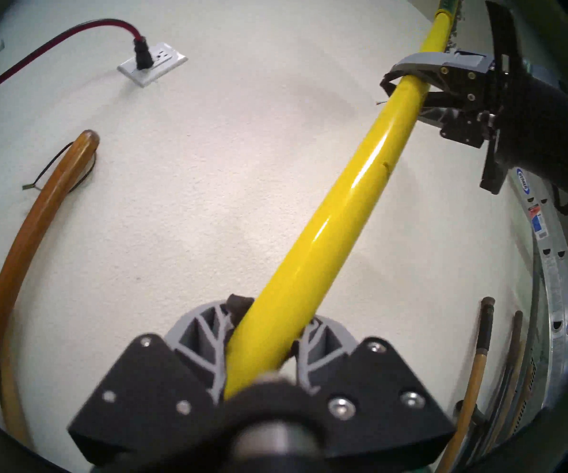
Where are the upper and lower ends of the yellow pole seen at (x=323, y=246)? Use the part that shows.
(x=418, y=79) and (x=224, y=397)
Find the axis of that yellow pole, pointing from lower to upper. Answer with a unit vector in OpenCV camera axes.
x=0.54, y=-0.78, z=0.31
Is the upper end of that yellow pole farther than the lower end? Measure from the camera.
yes
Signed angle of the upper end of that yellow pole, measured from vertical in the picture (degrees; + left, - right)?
-31
